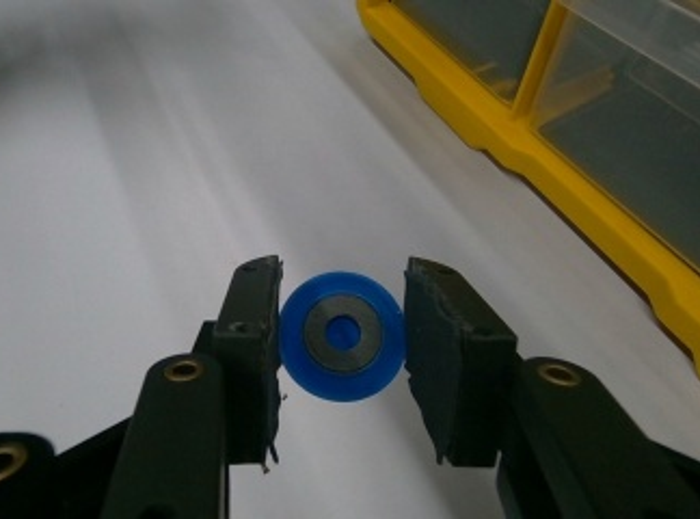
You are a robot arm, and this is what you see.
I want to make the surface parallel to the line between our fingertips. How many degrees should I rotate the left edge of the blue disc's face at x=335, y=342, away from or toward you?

Turn it 5° toward me.

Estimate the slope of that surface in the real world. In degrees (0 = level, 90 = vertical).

19°.

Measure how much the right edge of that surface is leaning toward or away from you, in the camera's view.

0°.

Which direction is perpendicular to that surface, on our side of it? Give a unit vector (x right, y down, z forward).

x=0.03, y=-0.20, z=-0.98

